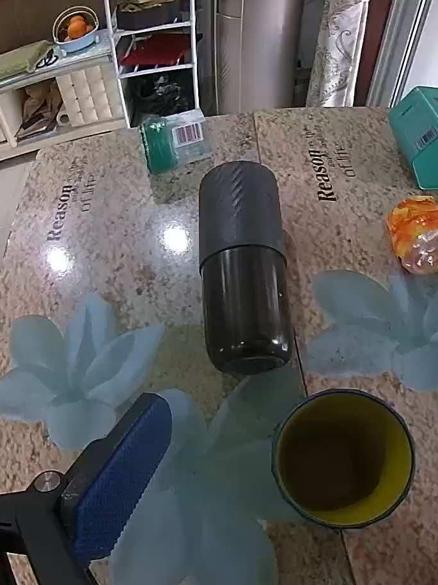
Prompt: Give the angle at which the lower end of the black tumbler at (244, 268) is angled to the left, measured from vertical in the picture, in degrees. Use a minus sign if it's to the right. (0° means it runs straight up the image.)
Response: -3

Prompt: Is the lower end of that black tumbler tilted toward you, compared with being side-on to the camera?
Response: Yes.

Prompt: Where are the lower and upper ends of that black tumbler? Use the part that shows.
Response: (252, 375) and (241, 160)

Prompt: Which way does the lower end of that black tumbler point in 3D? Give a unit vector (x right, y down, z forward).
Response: (0.03, 0.93, -0.36)

